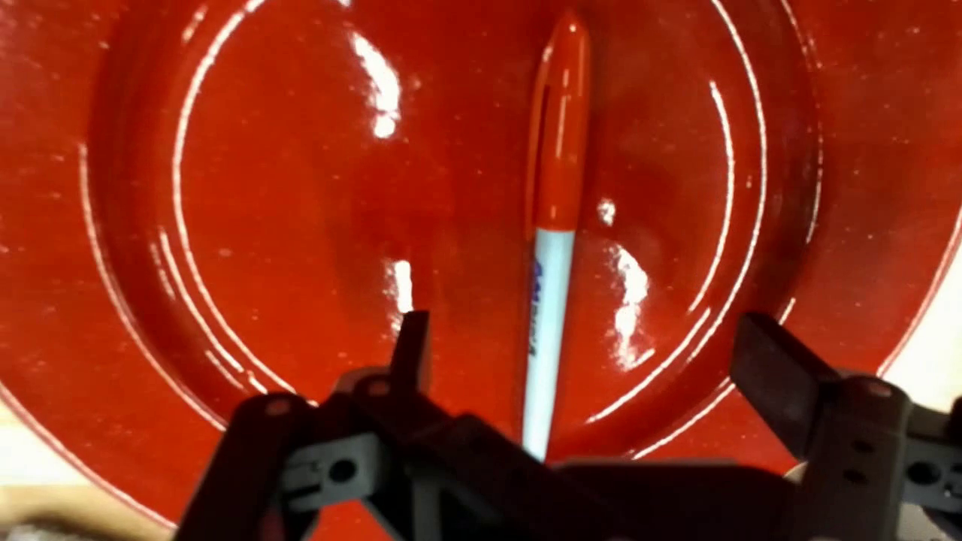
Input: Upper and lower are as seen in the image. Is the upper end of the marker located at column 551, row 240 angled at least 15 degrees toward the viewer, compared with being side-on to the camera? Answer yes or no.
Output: Yes
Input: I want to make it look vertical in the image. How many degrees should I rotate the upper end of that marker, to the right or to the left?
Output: Turn it 4 degrees left
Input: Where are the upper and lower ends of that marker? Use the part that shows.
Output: column 566, row 10 and column 537, row 459
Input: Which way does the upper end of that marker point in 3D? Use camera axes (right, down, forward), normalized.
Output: [0.00, -0.89, -0.45]
